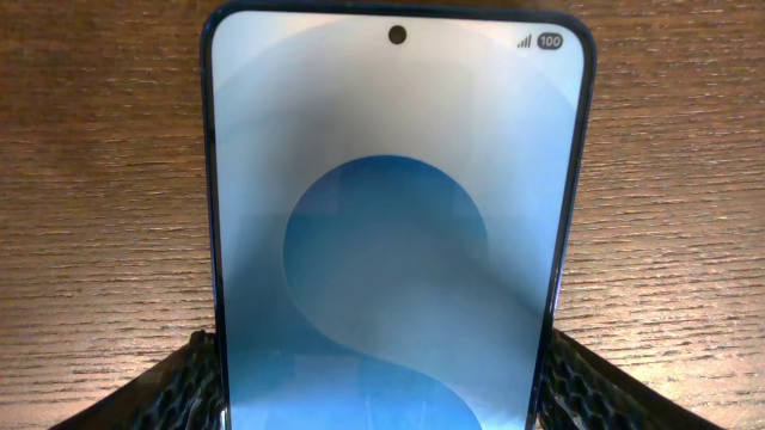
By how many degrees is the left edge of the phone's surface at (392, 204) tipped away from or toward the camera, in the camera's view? toward the camera by 4°
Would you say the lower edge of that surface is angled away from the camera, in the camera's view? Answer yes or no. yes
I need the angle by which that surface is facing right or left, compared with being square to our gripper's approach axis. right by 3°
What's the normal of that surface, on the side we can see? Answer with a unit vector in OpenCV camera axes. x=0.04, y=0.24, z=-0.97
